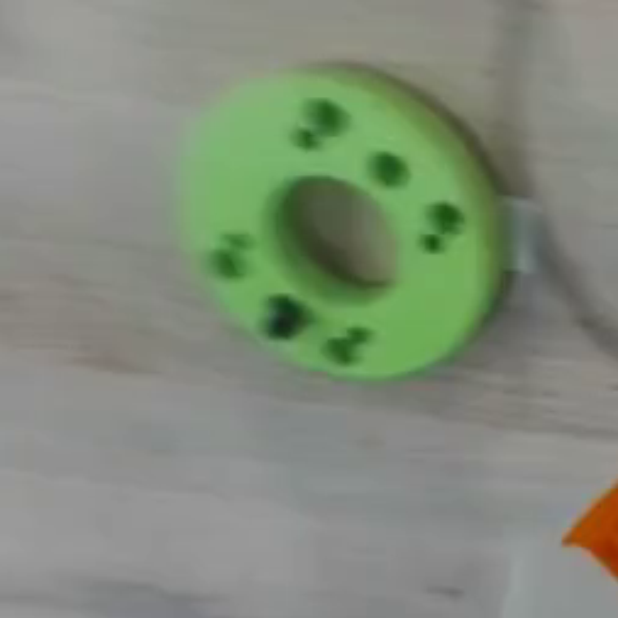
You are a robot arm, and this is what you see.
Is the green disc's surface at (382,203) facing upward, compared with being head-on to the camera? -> no
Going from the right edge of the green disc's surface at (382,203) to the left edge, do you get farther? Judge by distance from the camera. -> yes
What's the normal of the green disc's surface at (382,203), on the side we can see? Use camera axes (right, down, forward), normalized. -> (-0.44, 0.38, -0.81)
